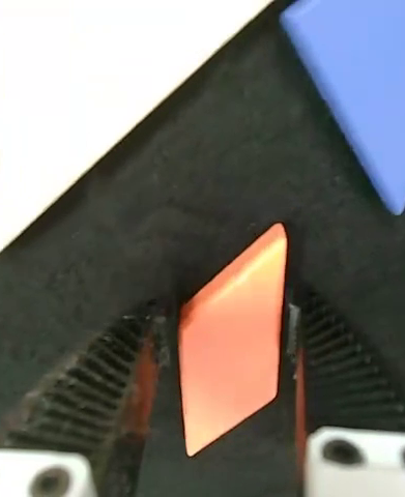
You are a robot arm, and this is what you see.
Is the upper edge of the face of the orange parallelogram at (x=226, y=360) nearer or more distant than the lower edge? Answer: nearer
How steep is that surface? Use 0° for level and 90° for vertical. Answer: 5 degrees
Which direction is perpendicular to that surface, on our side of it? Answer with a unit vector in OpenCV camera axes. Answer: (0.05, 0.51, -0.86)
